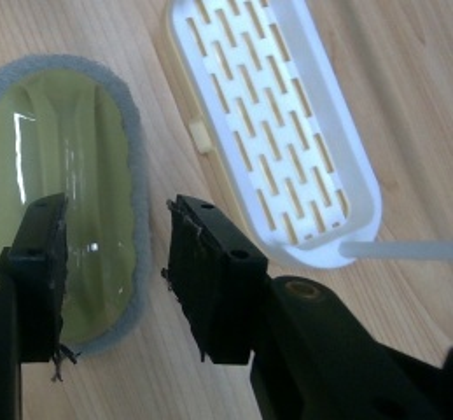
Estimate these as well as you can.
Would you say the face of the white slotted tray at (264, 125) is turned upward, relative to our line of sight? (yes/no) yes
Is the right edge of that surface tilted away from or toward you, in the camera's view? away
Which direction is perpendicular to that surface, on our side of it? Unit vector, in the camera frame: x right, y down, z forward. [0.50, -0.09, -0.86]
